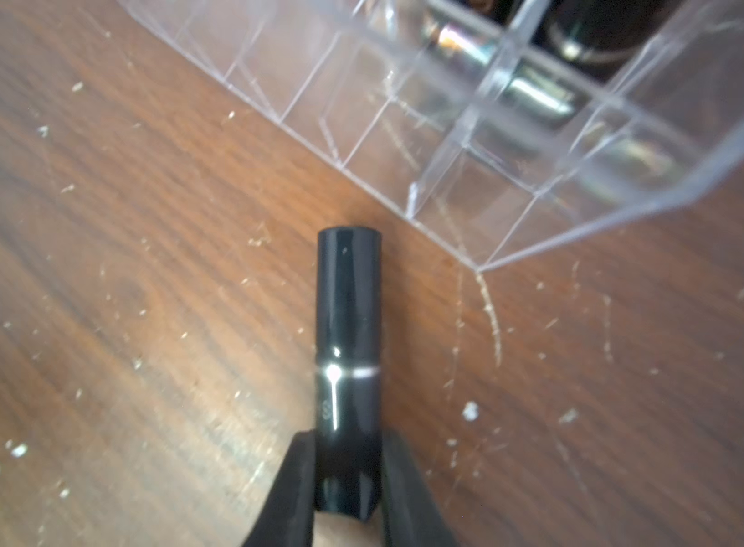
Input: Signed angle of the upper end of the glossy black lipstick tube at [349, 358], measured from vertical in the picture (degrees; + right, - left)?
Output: 0
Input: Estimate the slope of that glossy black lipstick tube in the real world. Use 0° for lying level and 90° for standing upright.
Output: 3°.
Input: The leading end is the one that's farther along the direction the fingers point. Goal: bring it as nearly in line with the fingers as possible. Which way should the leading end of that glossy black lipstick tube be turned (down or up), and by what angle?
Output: Turn it down by 54°.
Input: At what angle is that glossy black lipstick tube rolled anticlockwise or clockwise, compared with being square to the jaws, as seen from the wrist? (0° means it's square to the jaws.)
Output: Clockwise by 1°.
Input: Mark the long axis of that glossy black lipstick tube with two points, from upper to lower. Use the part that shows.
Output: [350, 227] and [348, 519]
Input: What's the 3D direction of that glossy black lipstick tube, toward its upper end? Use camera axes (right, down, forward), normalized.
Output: x=0.00, y=-0.99, z=0.17
